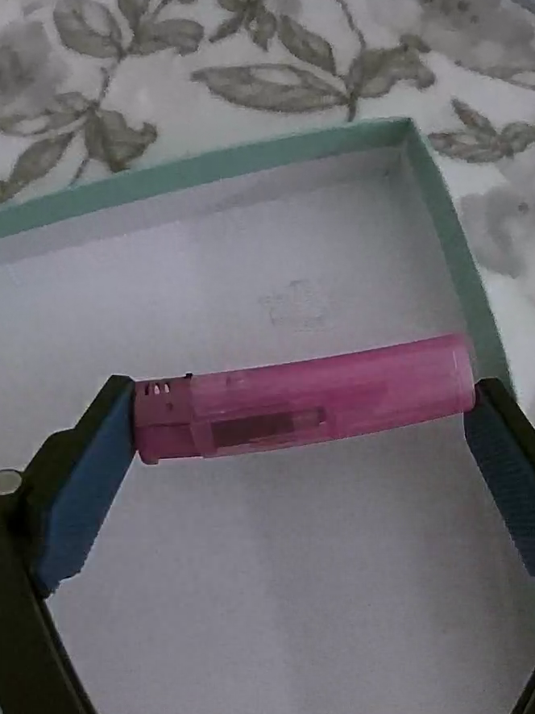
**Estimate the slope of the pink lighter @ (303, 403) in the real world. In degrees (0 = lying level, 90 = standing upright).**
6°

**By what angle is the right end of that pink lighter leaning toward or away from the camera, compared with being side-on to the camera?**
5° away

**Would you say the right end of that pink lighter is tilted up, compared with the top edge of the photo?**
yep

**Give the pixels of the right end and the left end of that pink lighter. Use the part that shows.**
(473, 365) and (132, 429)

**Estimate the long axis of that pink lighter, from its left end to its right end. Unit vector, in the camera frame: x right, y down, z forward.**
(0.98, -0.17, 0.02)

